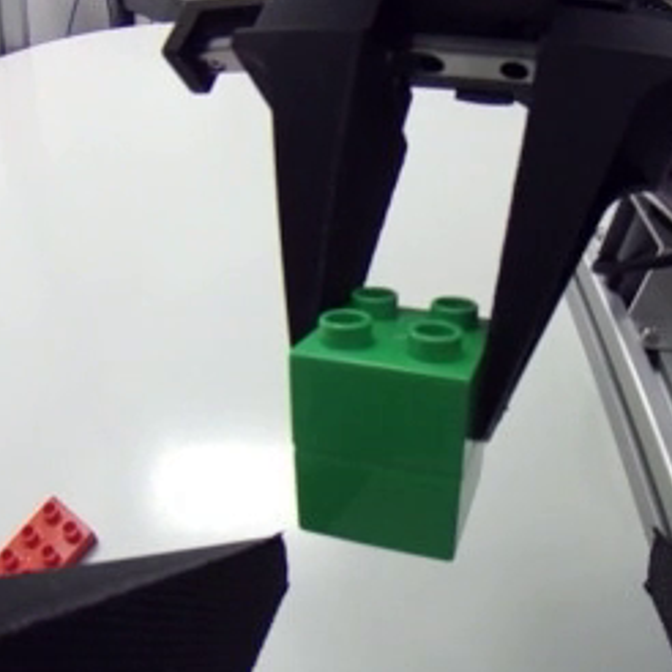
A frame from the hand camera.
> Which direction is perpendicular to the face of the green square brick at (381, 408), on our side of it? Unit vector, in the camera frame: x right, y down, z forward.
x=-0.38, y=0.33, z=-0.86
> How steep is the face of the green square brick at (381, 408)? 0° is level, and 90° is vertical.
68 deg
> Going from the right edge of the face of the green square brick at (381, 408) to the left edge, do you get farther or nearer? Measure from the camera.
Farther
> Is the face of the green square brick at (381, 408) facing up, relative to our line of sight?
Nope
